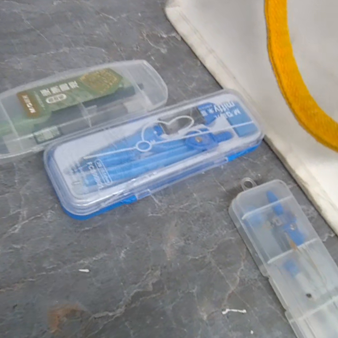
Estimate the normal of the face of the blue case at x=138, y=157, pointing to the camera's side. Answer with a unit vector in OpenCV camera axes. x=0.25, y=-0.55, z=-0.80
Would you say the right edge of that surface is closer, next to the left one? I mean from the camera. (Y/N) N
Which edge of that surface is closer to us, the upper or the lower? the lower edge
